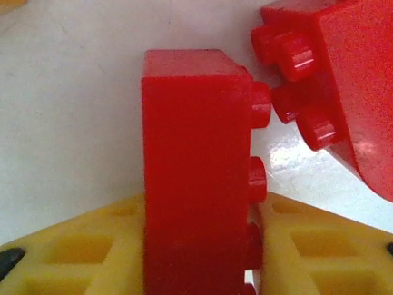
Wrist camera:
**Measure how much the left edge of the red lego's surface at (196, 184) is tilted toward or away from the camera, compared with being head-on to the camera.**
Toward the camera by 5 degrees.

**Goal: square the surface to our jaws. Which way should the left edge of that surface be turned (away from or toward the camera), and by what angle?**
Turn it away from the camera by 6 degrees.

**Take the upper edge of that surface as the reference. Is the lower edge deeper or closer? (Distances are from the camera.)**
Deeper.

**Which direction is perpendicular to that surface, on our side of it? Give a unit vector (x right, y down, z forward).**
[0.08, 0.42, -0.90]

